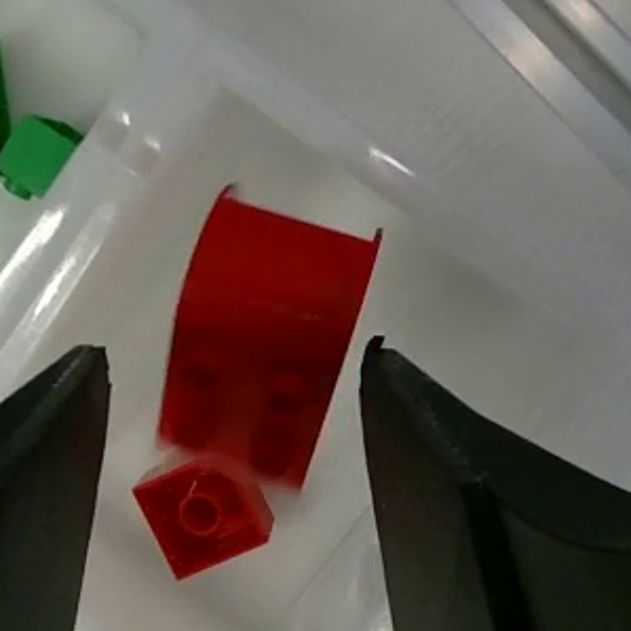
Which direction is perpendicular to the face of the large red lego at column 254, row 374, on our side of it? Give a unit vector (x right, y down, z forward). x=-0.08, y=0.44, z=-0.89
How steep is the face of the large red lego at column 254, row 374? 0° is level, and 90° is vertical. 19°.
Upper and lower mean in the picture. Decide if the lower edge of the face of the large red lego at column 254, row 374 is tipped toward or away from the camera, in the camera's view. Away.
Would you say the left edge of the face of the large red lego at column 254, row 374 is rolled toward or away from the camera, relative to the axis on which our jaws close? Away.
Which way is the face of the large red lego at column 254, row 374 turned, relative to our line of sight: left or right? Left.
